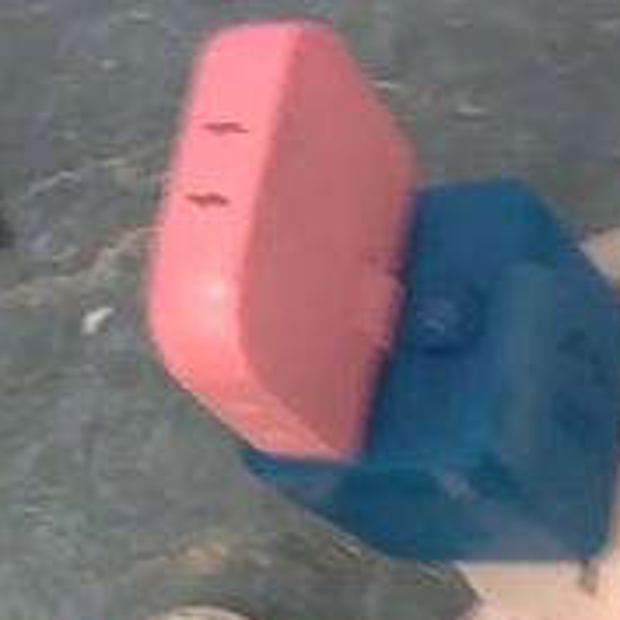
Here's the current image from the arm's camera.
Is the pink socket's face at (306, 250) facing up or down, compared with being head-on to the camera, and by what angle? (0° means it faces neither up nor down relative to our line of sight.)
up by 1°
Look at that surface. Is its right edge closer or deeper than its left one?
deeper
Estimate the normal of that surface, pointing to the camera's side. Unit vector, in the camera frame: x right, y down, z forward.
x=0.84, y=0.00, z=-0.54
